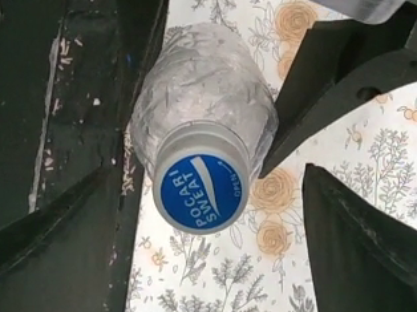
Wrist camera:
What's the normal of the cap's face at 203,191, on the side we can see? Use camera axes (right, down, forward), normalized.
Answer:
x=0.00, y=0.28, z=-0.96
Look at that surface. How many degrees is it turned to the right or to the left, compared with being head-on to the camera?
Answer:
1 degree left.
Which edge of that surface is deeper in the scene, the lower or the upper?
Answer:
Lower.
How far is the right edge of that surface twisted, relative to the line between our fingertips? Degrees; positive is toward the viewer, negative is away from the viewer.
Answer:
-1
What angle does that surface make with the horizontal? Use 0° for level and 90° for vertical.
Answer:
17 degrees.
